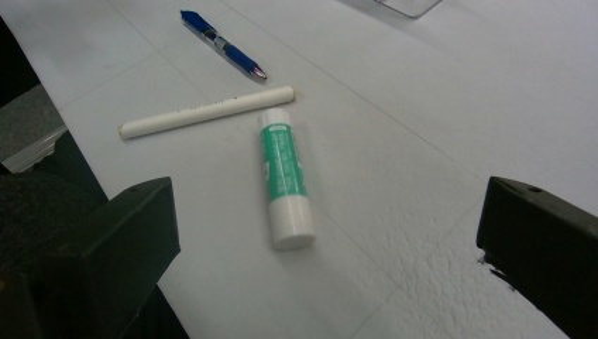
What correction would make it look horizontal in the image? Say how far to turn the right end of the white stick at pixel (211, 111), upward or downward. turn it 13° down
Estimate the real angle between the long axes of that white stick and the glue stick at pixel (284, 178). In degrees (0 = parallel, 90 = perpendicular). 89°
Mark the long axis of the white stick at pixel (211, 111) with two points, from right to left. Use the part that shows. (294, 92) and (119, 132)
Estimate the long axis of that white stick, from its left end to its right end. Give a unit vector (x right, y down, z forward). x=0.97, y=-0.23, z=0.02
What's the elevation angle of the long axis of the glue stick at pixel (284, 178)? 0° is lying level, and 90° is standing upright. 0°
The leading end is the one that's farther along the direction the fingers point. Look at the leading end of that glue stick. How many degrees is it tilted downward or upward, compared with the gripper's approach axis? 41° up
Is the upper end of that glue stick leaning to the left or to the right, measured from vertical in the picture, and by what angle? 11° left
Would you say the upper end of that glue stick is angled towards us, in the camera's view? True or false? false
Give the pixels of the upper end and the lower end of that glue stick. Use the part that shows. (271, 109) and (297, 248)
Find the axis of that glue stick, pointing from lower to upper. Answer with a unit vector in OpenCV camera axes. x=-0.19, y=-0.84, z=0.51
